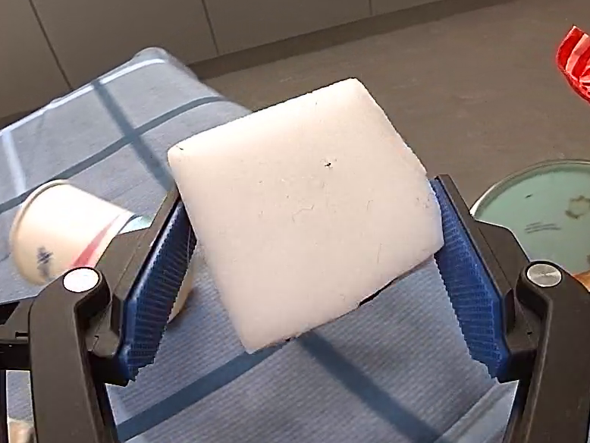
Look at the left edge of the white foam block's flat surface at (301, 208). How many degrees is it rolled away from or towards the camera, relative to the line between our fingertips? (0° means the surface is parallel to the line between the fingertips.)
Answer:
4° towards the camera.
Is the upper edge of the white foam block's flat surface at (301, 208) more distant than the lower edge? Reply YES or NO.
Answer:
YES
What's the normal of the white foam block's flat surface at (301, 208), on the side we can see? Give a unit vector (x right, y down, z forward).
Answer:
[0.06, -0.28, -0.96]
